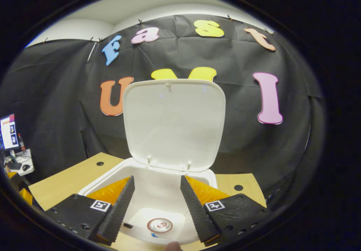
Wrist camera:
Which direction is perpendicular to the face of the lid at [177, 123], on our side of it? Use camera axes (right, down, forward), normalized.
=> x=-0.19, y=0.24, z=-0.95
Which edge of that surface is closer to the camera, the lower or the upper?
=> upper
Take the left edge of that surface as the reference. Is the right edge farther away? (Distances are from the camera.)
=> no
